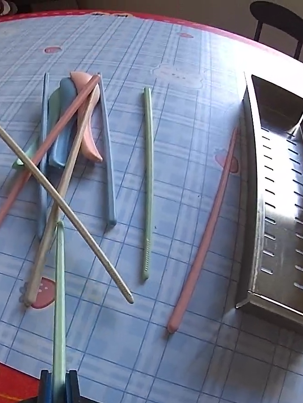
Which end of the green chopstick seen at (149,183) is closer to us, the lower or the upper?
the lower end
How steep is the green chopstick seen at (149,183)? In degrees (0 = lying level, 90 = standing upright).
0°
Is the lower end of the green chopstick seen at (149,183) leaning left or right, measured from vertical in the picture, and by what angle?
0°
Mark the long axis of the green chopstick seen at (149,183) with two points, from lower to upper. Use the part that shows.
(145,280) and (146,86)
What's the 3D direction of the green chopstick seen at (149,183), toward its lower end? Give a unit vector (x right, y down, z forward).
(-0.04, 0.83, -0.55)
